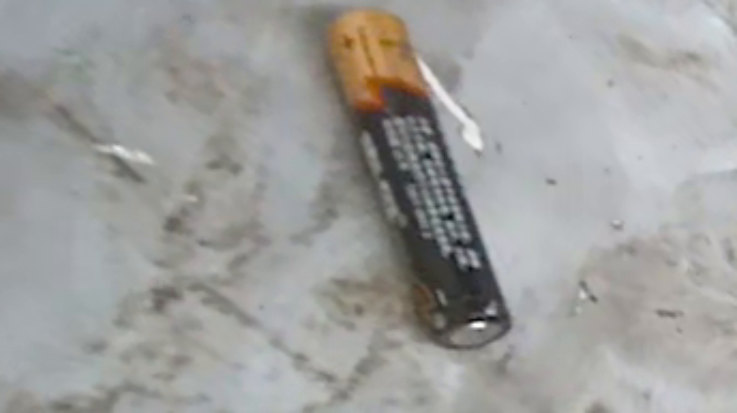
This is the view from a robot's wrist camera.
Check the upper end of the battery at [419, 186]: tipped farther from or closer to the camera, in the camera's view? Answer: Farther from the camera
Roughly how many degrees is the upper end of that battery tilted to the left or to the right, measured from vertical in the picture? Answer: To the left by 20°
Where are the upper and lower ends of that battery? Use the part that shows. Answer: [354, 11] and [479, 347]
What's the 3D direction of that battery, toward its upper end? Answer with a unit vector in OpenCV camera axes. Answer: x=-0.25, y=-0.87, z=0.42
